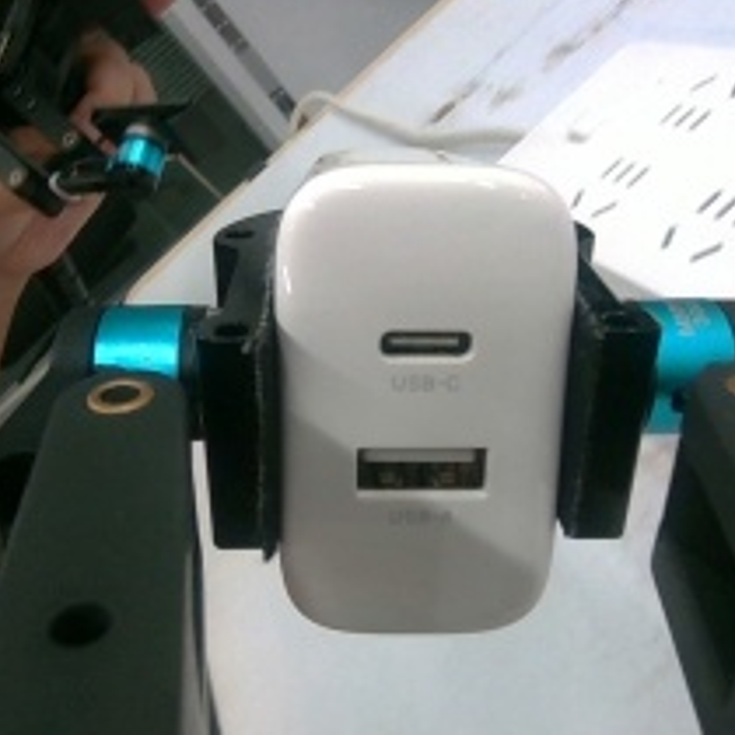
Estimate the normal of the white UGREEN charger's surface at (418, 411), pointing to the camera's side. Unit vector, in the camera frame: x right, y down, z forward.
(-0.01, 0.26, -0.97)
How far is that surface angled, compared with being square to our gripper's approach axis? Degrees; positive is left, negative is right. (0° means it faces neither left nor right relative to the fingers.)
3
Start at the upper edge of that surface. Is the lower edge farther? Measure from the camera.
yes
